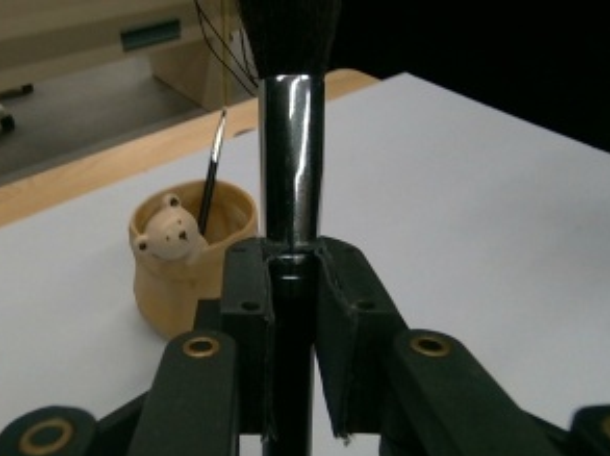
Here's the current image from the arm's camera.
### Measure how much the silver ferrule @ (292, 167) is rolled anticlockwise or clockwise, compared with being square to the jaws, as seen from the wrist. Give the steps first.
Ends: upper (296, 75); lower (289, 252)
Axis, lower to upper (right, down, forward): [0.04, -0.99, -0.16]
Fingers: [-0.13, -0.26, 0.96]
Result: Clockwise by 1 deg.

